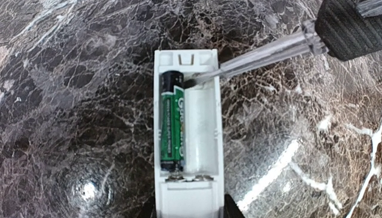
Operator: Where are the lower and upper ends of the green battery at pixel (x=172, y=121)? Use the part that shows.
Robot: (x=173, y=171) and (x=172, y=71)
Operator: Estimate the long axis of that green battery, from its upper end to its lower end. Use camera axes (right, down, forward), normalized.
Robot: x=0.03, y=0.97, z=-0.25
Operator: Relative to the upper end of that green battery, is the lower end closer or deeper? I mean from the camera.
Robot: closer
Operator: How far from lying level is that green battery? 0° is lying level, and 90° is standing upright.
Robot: 5°
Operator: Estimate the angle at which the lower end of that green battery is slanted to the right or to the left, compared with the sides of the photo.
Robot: 0°
